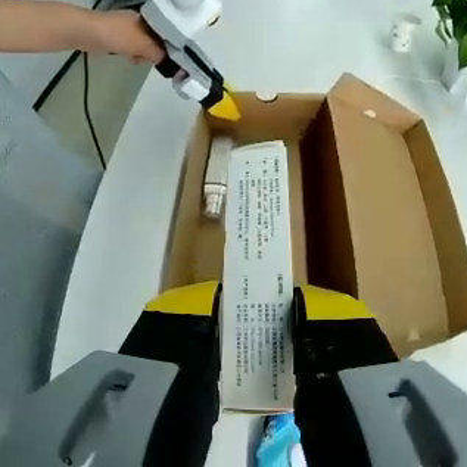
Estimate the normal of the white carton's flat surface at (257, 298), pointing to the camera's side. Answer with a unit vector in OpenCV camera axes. (-0.17, -0.33, -0.93)
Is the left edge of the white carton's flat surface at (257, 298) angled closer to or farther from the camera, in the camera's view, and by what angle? 6 deg farther.
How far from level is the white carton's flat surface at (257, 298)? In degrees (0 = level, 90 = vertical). 10 deg.
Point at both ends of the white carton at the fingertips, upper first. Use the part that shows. (262, 140) and (253, 411)
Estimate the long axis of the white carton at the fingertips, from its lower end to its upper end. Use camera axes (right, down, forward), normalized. (0.07, -0.95, 0.32)
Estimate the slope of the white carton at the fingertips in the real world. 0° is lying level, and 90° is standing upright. 7 deg.
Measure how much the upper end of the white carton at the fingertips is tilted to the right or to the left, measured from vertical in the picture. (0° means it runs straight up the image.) 2 deg right.
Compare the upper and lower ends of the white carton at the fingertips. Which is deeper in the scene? Upper.
